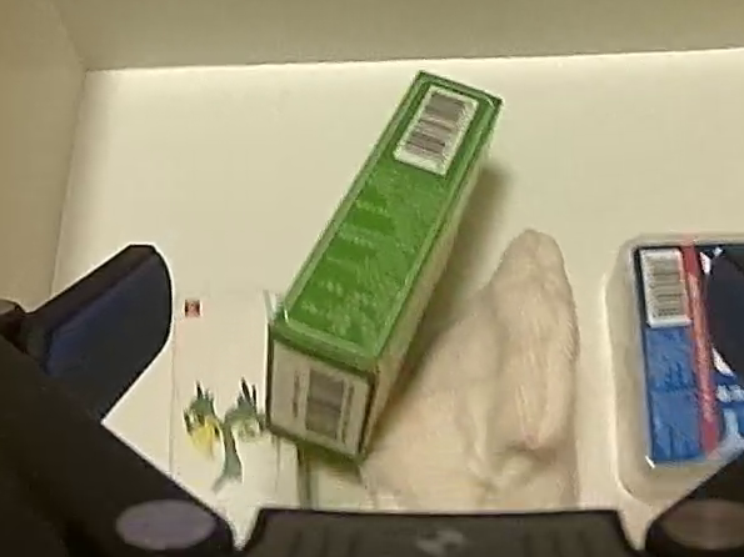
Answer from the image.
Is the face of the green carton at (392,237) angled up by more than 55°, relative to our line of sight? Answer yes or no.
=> No.
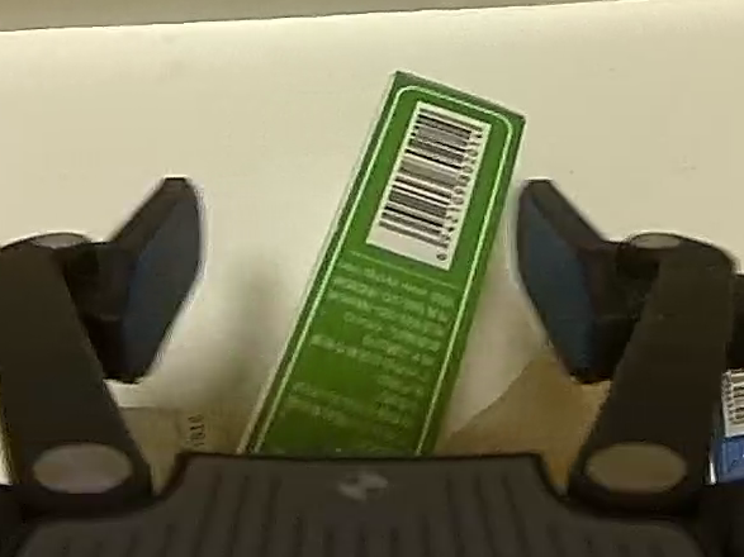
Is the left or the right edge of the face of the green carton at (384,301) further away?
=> Right.
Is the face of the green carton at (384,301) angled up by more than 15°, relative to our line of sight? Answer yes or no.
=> Yes.
